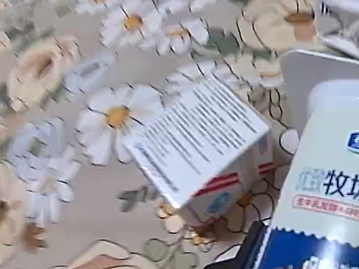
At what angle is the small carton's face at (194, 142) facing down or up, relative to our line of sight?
up by 31 degrees
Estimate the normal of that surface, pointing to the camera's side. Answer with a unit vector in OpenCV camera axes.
(-0.26, -0.51, -0.82)
